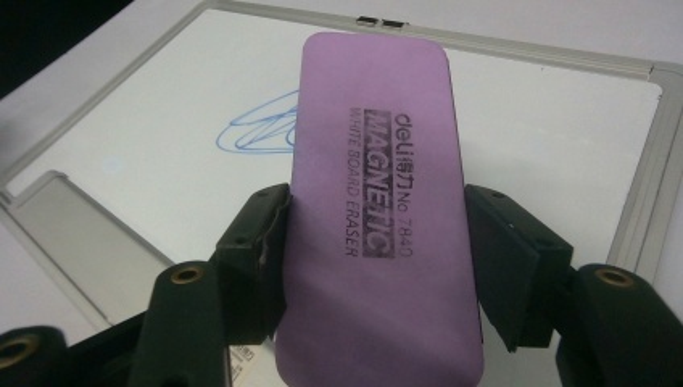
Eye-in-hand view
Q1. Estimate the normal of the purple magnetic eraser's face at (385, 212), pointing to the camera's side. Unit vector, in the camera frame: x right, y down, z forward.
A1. [0.01, -0.37, -0.93]

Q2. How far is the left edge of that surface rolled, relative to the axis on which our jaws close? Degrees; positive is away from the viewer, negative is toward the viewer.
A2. 0

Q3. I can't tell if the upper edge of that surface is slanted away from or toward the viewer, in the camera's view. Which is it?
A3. away from the viewer

